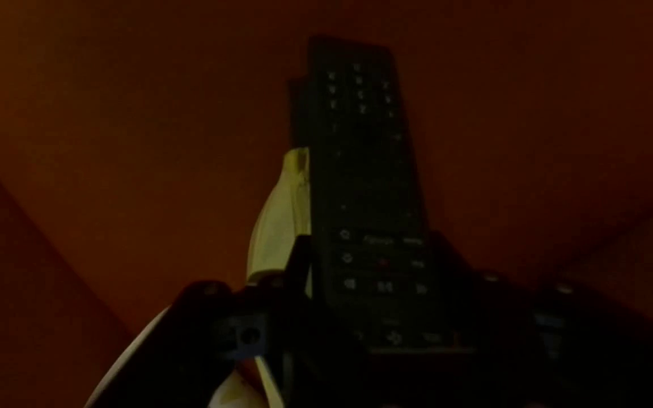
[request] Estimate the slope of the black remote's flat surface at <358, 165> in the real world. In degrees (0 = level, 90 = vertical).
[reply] 44 degrees
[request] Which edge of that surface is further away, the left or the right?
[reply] The right edge
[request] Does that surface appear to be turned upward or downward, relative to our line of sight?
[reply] Upward
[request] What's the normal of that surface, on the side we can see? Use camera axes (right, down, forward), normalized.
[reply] [0.19, -0.47, -0.86]
